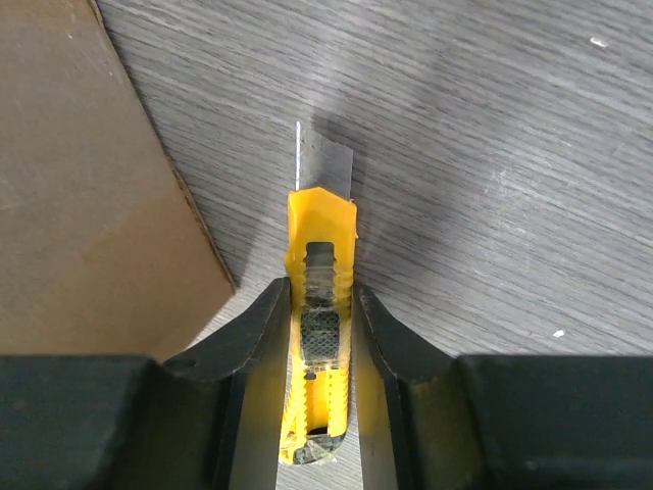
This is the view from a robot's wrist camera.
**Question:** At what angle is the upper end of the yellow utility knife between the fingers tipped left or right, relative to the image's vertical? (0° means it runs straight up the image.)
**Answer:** 0 degrees.

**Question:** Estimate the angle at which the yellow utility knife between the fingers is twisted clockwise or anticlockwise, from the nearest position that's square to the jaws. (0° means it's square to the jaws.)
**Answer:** 0 degrees.

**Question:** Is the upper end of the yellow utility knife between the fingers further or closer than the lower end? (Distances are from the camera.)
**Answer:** Closer.

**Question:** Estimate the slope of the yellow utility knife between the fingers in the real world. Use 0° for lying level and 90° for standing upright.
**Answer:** 3 degrees.

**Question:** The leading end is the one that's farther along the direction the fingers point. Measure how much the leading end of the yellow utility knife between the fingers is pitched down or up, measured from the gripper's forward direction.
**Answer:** Up by 62 degrees.

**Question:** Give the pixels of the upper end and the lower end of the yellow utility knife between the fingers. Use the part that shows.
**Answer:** 323,123 and 320,464

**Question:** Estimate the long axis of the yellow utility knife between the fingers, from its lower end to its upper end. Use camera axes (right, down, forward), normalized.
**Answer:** (0.01, -0.92, -0.38)

